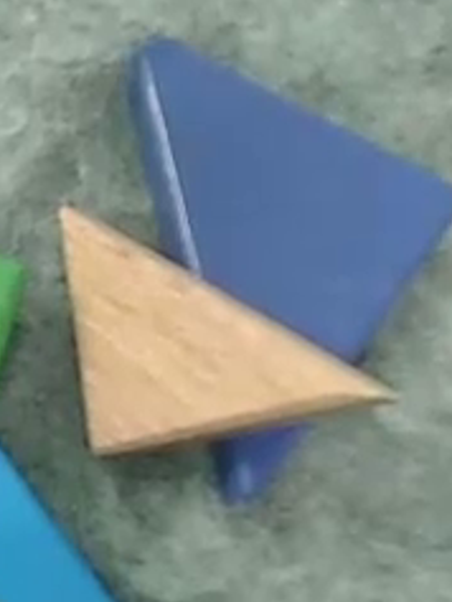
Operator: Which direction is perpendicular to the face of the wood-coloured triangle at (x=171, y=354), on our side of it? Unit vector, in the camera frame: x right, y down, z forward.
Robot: [-0.36, -0.16, -0.92]
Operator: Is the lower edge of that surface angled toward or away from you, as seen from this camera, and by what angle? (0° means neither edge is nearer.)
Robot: toward me by 8°
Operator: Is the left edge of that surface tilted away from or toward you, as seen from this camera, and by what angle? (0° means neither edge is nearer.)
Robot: away from me by 23°
